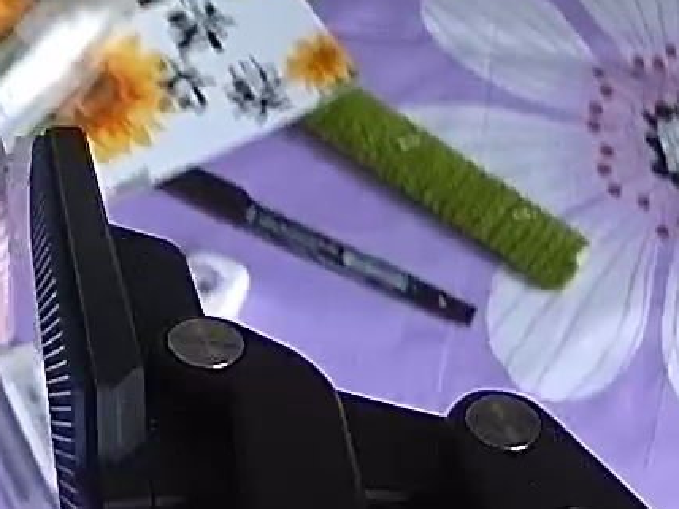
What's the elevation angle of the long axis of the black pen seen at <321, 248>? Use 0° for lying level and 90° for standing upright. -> 1 deg
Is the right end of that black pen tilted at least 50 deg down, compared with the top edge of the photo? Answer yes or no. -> no
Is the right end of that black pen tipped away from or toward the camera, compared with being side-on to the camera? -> toward
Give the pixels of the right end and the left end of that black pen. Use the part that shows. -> <474, 318> and <168, 174>
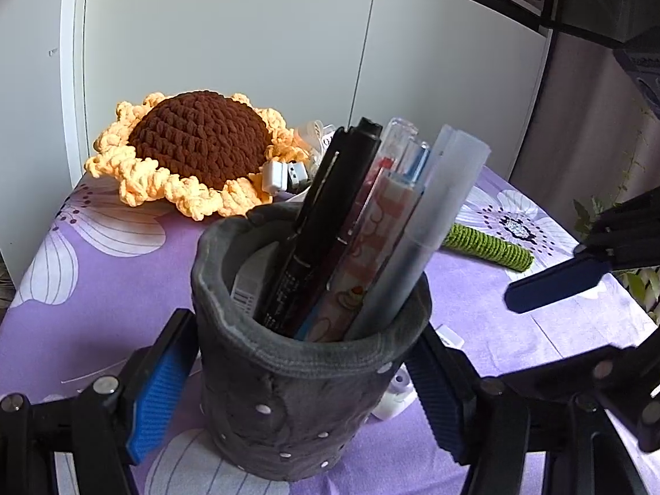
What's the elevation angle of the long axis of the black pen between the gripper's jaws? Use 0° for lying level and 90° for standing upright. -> 68 deg
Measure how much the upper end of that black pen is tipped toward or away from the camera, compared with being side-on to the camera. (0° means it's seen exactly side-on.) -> 16 deg toward
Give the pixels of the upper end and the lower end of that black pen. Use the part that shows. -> <371, 121> and <267, 328>
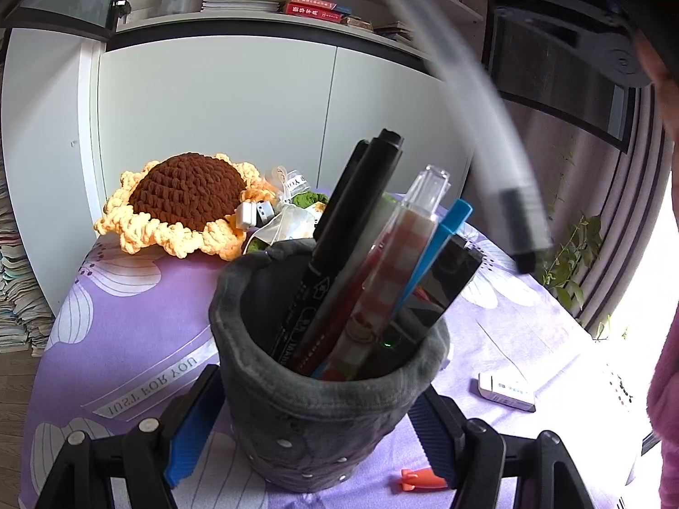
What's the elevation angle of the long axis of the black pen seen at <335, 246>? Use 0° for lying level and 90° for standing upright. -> 70 deg
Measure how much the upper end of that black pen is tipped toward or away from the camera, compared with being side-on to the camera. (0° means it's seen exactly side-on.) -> 18 deg toward
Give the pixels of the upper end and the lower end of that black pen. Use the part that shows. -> <394, 132> and <276, 361>
